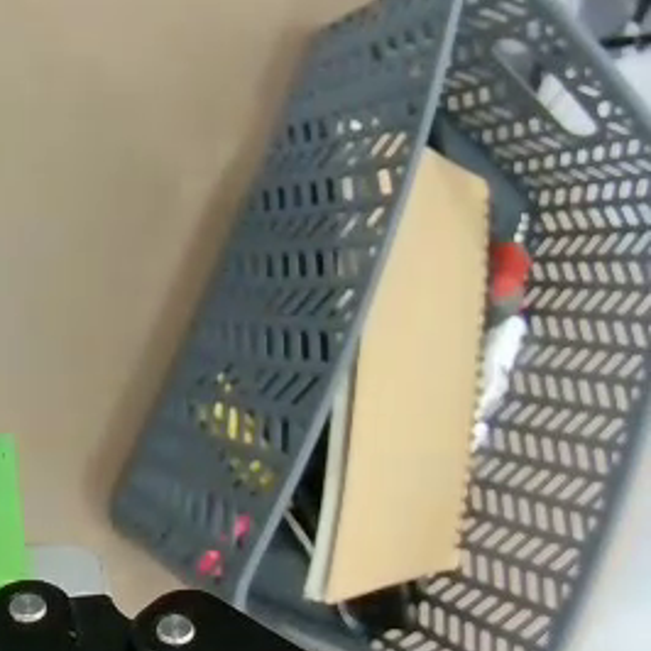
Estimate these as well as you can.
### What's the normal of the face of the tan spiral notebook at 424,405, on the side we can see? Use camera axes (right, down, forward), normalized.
x=0.73, y=0.05, z=-0.68

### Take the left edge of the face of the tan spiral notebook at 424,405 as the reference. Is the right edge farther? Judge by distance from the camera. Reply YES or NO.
YES

